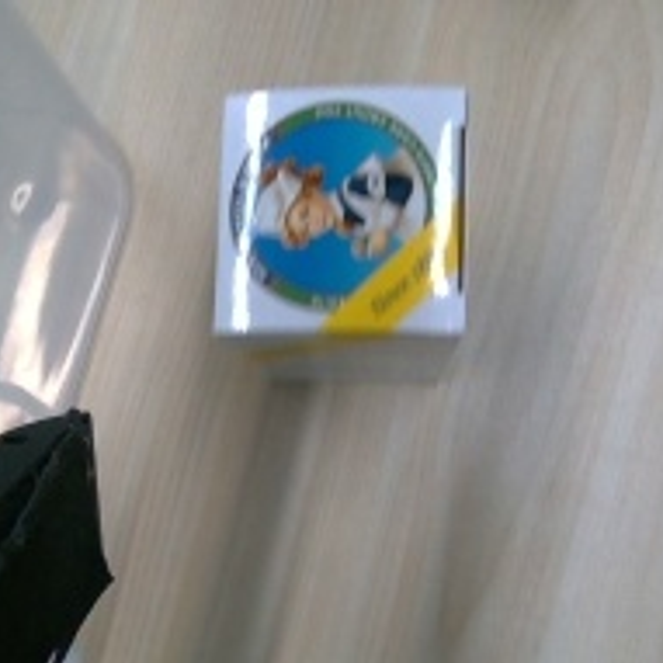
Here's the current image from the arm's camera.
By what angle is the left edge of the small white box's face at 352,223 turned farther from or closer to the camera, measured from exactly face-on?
5° farther

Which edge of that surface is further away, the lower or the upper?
upper

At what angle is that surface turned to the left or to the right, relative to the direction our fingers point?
6° left

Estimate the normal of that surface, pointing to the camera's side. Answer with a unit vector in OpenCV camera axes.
x=-0.10, y=-0.19, z=-0.98

